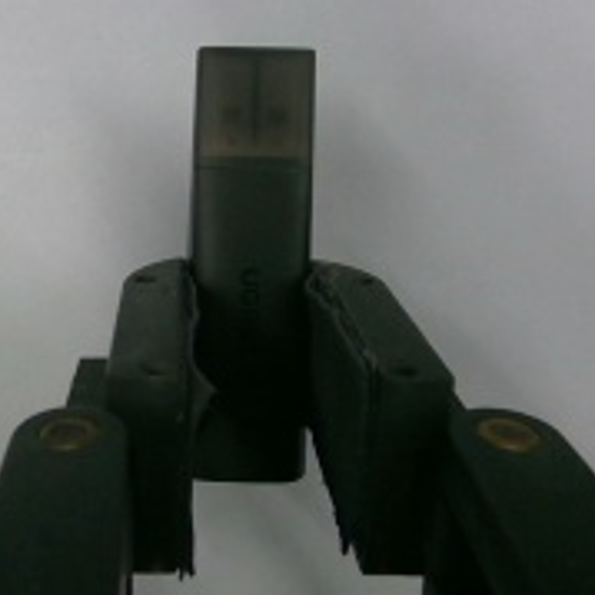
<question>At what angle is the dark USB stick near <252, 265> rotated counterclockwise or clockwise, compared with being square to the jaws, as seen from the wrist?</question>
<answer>1 degree counterclockwise</answer>
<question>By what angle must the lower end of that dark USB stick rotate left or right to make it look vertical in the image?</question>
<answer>0 degrees</answer>
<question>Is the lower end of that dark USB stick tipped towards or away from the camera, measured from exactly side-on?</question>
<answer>away from the camera</answer>
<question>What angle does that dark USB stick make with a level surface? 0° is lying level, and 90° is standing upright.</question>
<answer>13 degrees</answer>
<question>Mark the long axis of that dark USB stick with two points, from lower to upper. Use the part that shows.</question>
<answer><252, 481> and <252, 47></answer>
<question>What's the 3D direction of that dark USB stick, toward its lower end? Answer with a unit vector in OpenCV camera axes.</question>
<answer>(-0.01, 0.98, 0.21)</answer>
